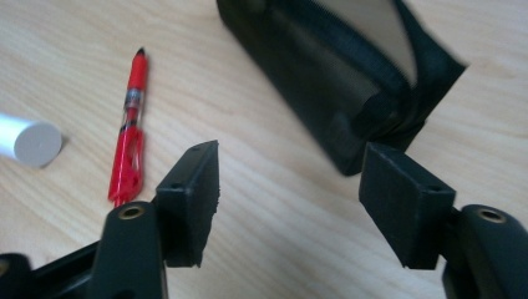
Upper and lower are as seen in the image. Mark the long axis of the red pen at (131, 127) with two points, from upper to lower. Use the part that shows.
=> (140, 48) and (123, 206)
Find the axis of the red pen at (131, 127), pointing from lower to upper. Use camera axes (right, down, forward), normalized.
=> x=-0.20, y=-0.80, z=0.56
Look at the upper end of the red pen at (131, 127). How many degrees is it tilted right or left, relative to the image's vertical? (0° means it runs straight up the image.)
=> right by 6°
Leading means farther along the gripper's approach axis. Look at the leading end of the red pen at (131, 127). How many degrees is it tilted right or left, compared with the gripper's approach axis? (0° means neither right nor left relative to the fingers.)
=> left by 14°
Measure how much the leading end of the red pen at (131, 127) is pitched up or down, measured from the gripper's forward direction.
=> up by 37°
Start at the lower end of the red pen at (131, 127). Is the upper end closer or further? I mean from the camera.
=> further
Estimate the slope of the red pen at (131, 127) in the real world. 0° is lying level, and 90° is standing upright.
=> 0°
